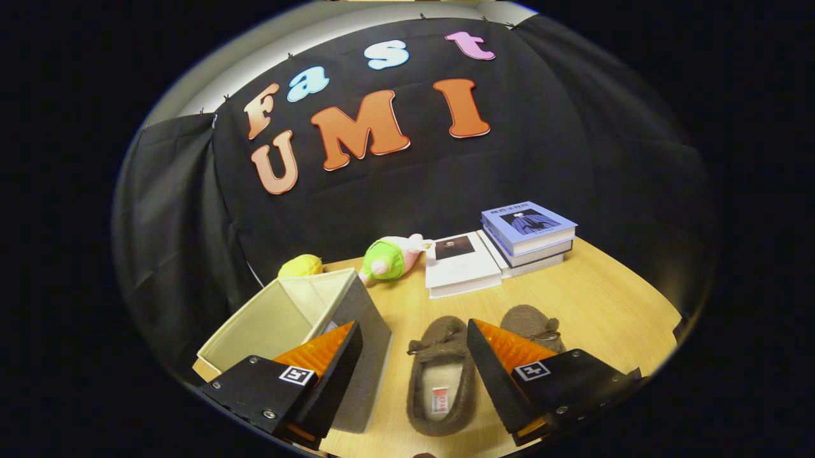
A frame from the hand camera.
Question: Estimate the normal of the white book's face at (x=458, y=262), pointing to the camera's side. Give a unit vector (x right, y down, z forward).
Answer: [-0.29, -0.91, -0.30]

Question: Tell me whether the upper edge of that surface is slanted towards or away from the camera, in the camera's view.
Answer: away from the camera

